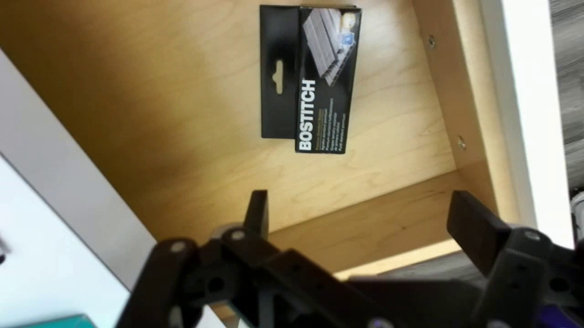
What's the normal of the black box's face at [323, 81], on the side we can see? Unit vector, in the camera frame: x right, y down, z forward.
x=-0.04, y=0.47, z=-0.88
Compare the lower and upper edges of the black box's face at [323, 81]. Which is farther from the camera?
the lower edge
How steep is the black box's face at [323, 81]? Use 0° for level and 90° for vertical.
0 degrees
